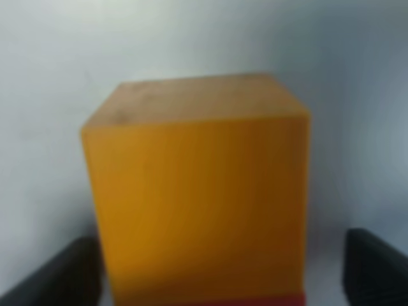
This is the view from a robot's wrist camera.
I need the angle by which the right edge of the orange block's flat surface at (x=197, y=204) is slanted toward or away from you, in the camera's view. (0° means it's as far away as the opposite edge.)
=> 4° away
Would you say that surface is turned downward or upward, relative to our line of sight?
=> down
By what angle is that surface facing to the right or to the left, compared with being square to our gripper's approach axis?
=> 4° right
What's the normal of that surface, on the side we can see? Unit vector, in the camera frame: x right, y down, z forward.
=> x=0.07, y=0.35, z=-0.93
